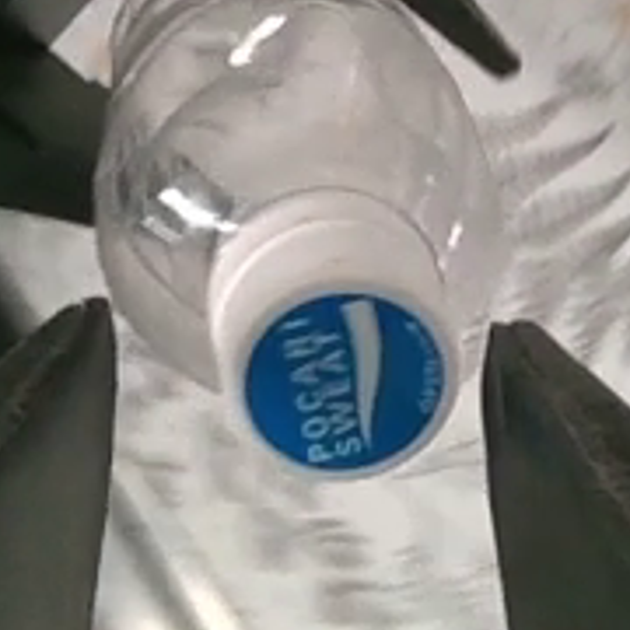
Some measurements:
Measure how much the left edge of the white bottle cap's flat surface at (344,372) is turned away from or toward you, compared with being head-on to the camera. 7 degrees toward.
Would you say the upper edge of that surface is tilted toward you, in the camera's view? Yes.
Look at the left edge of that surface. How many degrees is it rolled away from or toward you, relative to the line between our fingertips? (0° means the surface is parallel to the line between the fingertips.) 6 degrees toward.
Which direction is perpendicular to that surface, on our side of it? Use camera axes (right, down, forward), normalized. [0.10, 0.39, -0.92]
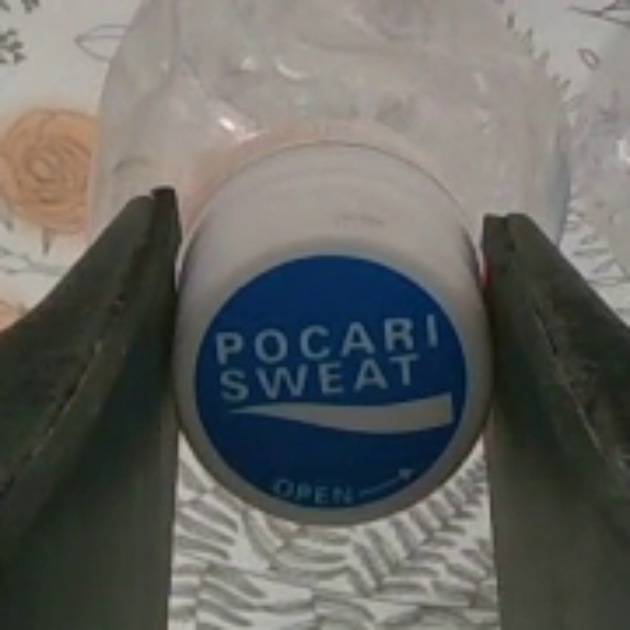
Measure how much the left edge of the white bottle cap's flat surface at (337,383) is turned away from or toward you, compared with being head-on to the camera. 3 degrees toward.
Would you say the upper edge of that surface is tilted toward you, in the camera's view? Yes.
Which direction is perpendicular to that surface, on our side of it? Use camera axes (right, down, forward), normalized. [0.04, 0.29, -0.96]
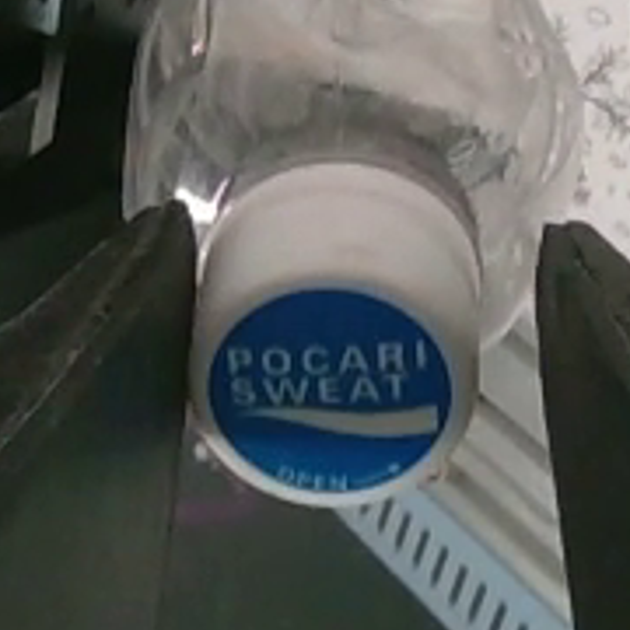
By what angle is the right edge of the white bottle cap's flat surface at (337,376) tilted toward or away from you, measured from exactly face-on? 4 degrees toward.
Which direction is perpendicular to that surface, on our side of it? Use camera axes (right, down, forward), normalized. [-0.07, 0.41, -0.91]
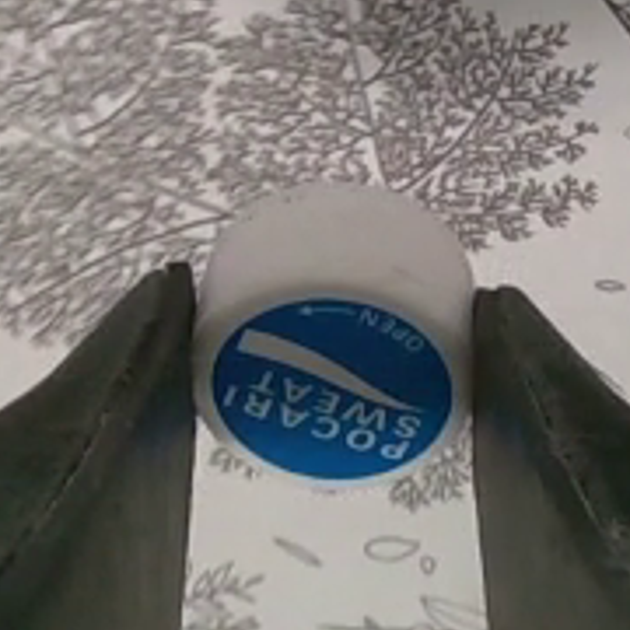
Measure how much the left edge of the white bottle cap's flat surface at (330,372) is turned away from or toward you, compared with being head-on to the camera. 2 degrees away.
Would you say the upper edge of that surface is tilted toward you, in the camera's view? Yes.
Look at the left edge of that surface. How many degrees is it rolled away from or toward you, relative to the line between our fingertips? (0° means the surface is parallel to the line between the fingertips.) 1 degree away.
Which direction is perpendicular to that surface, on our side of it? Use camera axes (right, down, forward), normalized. [-0.04, 0.62, -0.79]
